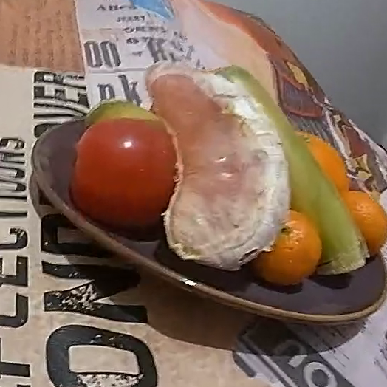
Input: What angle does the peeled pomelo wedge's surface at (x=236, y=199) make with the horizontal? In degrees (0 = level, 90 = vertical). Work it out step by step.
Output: Normal (right, down, forward): (-0.07, -0.50, -0.86)
Up: (0.33, -0.81, -0.48)
Result: 37 degrees
